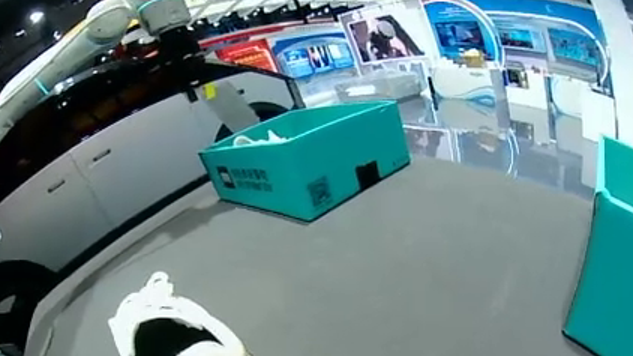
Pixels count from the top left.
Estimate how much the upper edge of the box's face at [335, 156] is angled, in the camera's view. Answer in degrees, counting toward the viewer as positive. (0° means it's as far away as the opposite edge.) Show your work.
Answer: Normal (right, down, forward): [0.64, 0.08, -0.77]
Result: 3
